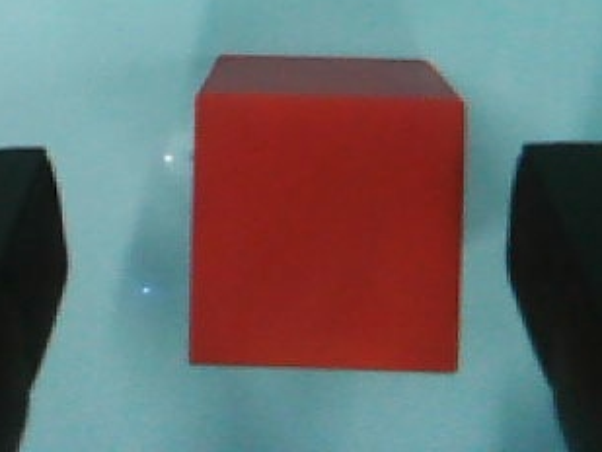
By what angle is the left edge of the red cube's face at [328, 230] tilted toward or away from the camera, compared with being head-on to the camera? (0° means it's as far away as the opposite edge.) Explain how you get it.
Normal (right, down, forward): (0.02, 0.23, -0.97)
Result: 3° toward the camera.

